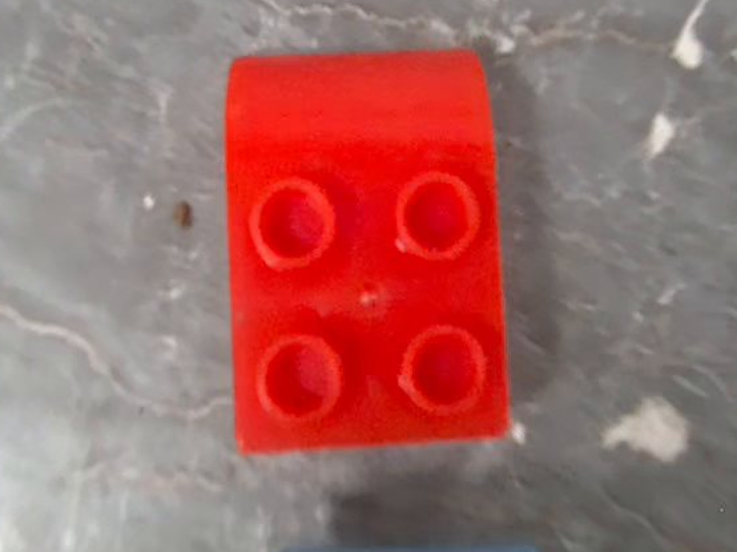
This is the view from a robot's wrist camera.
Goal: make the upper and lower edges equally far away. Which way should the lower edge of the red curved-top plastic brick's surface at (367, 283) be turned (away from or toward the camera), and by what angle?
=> 0 degrees.
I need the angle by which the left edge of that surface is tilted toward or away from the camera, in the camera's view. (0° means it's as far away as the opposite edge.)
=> Toward the camera by 1 degree.
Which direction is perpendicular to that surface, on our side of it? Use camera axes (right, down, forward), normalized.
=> (0.02, 0.00, -1.00)
